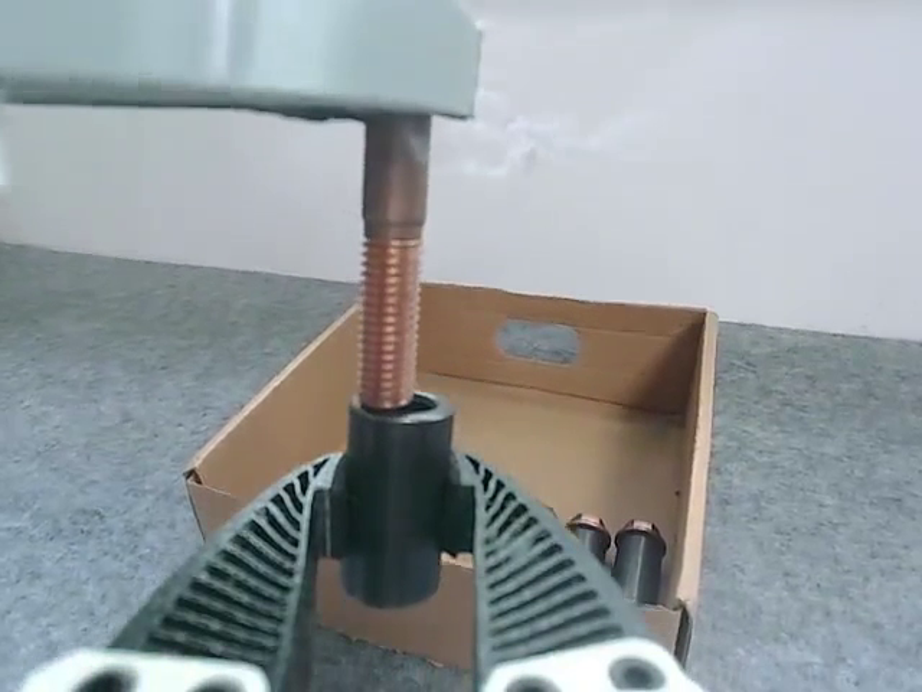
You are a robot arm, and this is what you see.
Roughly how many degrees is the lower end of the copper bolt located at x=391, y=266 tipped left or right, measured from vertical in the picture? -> 2° left
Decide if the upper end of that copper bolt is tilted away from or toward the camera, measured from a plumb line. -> away from the camera
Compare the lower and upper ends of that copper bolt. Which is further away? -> the lower end
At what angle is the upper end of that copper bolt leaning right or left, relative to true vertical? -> 10° right
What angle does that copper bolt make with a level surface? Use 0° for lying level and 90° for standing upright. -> 76°
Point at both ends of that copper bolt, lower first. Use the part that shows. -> x=386, y=408 and x=397, y=115
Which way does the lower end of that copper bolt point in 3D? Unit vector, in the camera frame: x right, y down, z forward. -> [-0.07, 0.95, 0.29]
